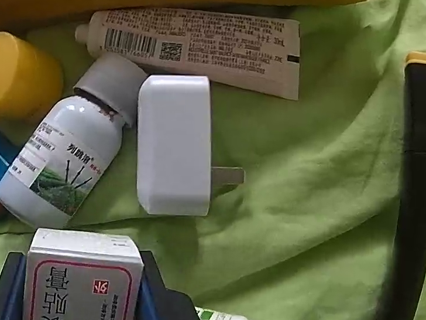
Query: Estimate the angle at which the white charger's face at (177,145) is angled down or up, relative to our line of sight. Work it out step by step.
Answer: Normal (right, down, forward): [-0.02, -0.08, -1.00]
Result: 7 degrees up
